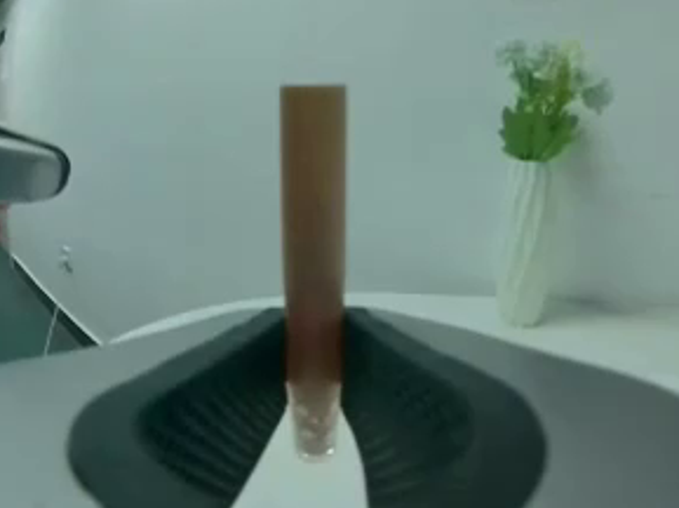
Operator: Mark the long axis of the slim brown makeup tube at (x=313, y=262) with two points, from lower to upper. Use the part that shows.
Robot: (x=315, y=457) and (x=312, y=85)
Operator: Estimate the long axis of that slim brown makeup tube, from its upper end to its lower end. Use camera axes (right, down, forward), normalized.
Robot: [-0.02, 0.88, 0.48]
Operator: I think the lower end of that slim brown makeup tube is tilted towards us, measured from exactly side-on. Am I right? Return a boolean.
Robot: False
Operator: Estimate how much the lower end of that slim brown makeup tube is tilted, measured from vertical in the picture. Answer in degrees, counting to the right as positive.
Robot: 1
